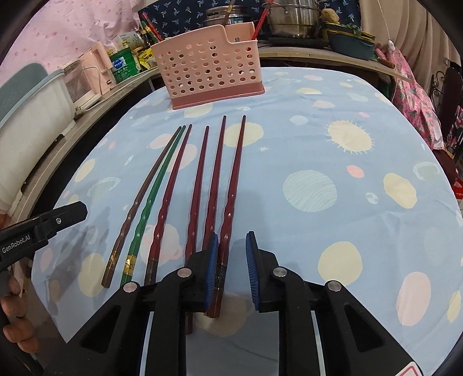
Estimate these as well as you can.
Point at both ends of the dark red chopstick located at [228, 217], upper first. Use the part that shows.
[244, 115] and [213, 318]
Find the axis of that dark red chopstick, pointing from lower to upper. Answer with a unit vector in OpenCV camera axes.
x=0.12, y=-0.78, z=0.61
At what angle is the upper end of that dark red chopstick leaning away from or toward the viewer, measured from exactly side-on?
41 deg away.
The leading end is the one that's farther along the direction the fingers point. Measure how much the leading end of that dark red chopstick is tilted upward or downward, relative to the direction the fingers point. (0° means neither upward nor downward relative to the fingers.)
39 deg up.
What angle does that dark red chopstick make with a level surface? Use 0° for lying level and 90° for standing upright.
0 deg.
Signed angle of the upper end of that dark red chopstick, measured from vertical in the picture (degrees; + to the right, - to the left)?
8
